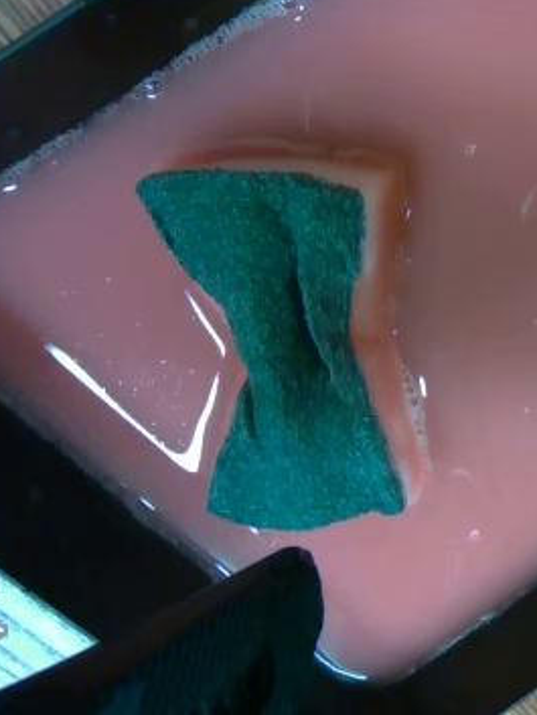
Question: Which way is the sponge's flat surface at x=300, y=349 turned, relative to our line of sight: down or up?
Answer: Down

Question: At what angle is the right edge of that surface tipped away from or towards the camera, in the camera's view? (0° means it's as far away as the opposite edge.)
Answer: 25 degrees towards

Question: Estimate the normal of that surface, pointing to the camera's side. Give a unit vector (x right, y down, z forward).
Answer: x=-0.44, y=0.33, z=-0.84

